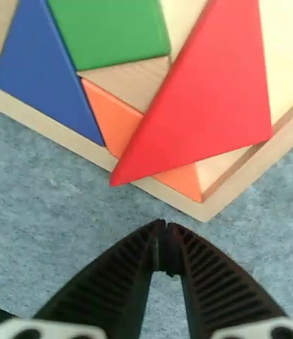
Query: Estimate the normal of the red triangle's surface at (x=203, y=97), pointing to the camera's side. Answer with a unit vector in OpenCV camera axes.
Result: (-0.06, 0.57, -0.82)
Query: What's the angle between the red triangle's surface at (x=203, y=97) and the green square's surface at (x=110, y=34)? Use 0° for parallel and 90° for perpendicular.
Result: 7 degrees
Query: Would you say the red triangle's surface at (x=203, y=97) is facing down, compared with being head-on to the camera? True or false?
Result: true
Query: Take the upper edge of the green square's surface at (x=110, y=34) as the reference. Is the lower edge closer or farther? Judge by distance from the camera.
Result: farther
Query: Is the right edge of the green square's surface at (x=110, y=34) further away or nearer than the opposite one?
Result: nearer
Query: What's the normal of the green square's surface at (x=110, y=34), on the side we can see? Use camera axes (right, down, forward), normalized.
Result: (-0.18, 0.59, -0.79)
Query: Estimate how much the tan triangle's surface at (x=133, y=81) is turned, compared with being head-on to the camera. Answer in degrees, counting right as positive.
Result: -10
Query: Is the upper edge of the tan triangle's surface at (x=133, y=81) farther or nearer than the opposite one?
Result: nearer
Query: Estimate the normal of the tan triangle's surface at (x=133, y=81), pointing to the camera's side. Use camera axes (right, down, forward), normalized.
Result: (-0.13, 0.61, -0.78)
